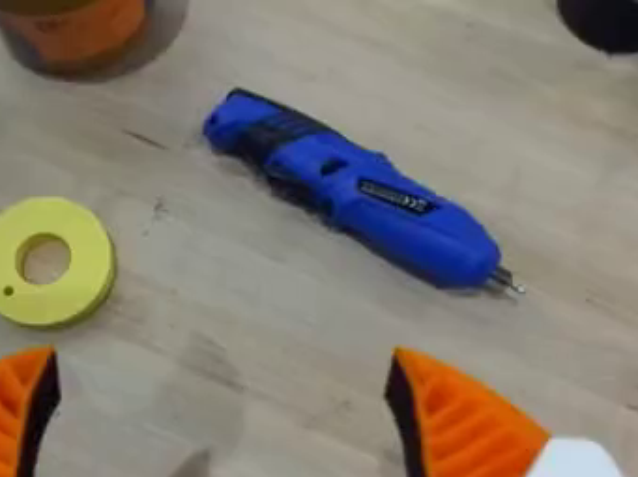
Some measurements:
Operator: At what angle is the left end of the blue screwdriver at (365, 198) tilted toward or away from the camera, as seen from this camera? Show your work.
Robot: Ends: left (215, 106); right (522, 293)
Axis, right to left (right, down, forward): x=-0.83, y=-0.54, z=0.13
Result: 6 deg away.
